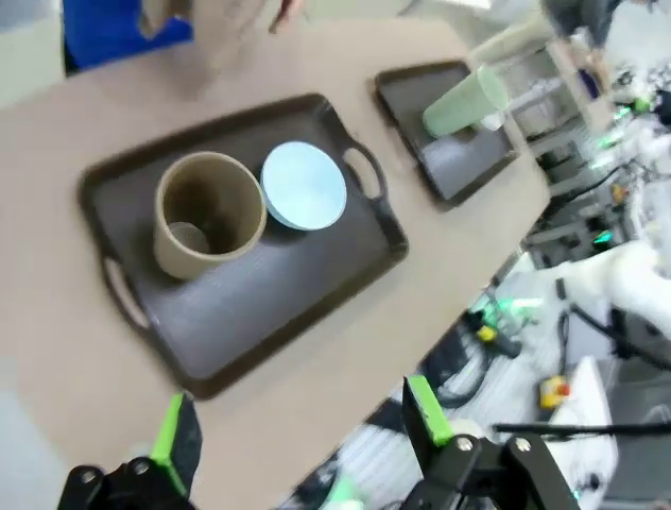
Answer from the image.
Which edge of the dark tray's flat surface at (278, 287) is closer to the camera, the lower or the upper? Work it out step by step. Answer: Normal (right, down, forward): [0.53, -0.21, -0.82]
Result: the lower edge
